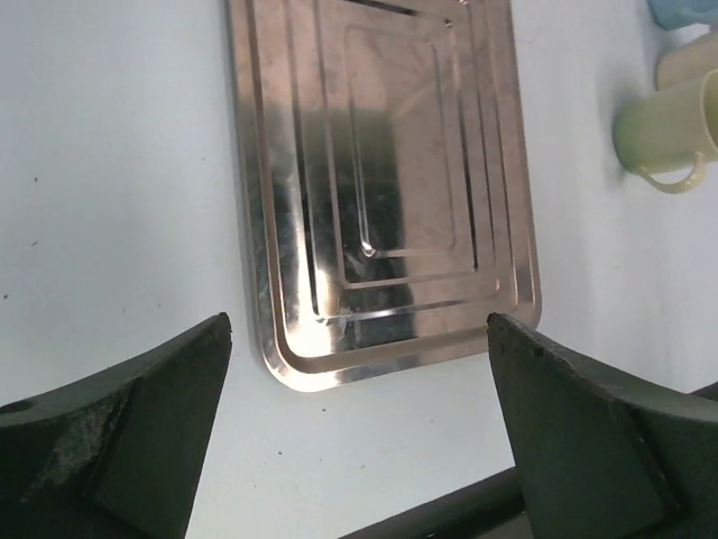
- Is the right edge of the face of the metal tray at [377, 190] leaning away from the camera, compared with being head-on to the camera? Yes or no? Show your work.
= Normal (right, down, forward): (0.47, -0.07, -0.88)
Result: yes
